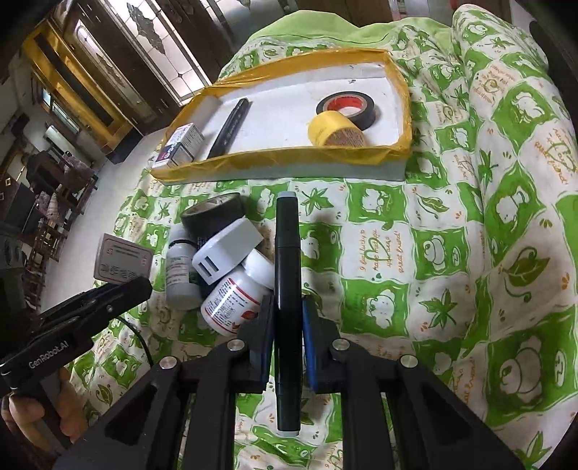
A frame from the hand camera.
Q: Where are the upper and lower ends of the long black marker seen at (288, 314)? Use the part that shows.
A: (286, 191) and (290, 434)
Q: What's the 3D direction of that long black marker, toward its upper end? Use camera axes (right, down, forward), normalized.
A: [-0.02, -0.94, 0.34]
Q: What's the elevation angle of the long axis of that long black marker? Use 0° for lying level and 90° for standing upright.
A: 6 deg.
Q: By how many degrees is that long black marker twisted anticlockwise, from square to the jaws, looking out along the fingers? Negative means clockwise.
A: 1
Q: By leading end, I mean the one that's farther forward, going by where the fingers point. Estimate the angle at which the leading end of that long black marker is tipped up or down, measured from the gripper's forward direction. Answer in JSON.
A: {"direction": "up", "degrees": 58}
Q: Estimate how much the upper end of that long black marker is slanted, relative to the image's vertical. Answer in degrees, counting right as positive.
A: -1
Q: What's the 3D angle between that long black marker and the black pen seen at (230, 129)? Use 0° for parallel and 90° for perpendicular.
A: 13 deg.
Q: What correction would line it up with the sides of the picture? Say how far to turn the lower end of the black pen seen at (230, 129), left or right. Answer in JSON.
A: {"turn": "right", "degrees": 29}
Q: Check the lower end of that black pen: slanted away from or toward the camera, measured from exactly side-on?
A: Toward.
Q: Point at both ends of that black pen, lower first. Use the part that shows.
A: (214, 161) and (248, 99)
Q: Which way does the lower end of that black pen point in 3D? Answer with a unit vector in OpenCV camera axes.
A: [-0.20, 0.90, -0.38]
